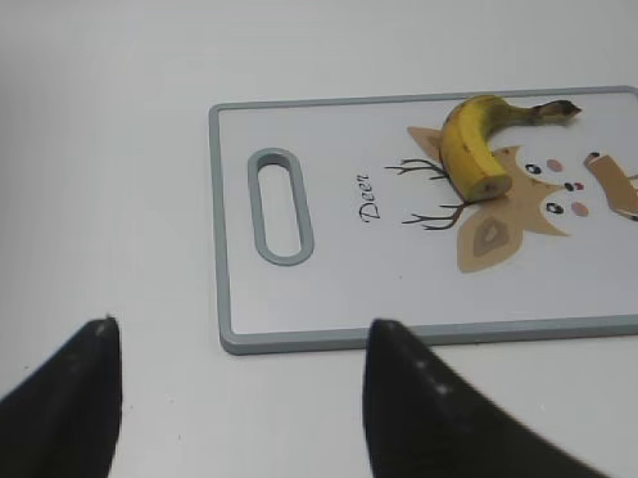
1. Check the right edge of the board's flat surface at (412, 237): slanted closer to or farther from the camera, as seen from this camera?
farther
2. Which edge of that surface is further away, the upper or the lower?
upper
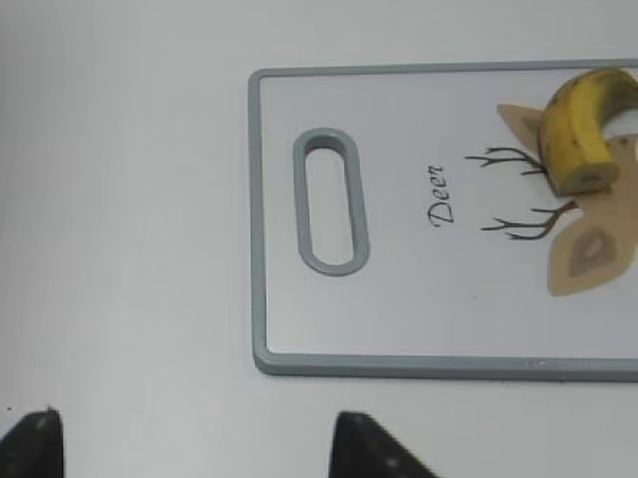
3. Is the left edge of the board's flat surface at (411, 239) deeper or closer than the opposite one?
closer
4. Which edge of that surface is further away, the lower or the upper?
upper
